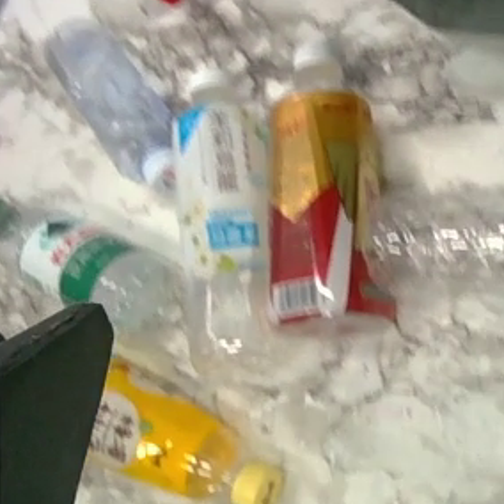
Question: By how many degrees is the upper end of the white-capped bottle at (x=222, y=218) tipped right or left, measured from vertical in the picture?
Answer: 3 degrees left.

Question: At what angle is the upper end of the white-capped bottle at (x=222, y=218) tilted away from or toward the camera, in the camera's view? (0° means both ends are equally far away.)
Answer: 23 degrees away from the camera.

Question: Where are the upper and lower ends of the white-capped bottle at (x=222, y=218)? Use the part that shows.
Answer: (x=214, y=66) and (x=231, y=370)

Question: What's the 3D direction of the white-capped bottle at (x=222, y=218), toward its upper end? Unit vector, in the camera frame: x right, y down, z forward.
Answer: (-0.07, -0.94, 0.34)

